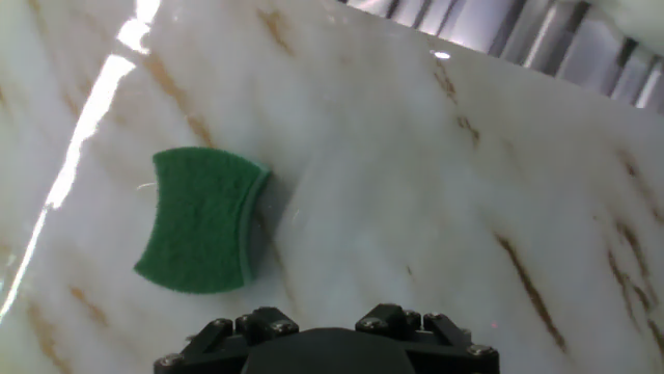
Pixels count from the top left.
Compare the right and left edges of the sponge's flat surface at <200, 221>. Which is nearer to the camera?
right
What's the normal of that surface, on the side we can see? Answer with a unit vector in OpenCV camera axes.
(-0.13, -0.05, -0.99)
